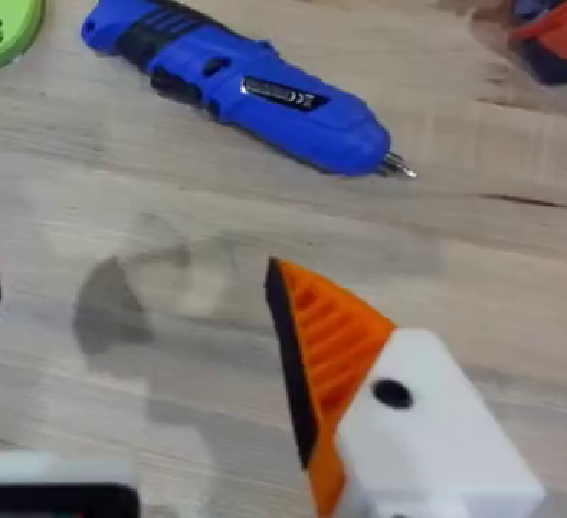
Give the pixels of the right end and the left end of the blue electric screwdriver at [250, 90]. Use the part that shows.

[416, 174] and [89, 9]

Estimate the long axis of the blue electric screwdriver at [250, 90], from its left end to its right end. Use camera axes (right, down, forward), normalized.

(0.86, 0.49, 0.13)

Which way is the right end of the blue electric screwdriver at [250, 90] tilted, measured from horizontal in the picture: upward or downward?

down

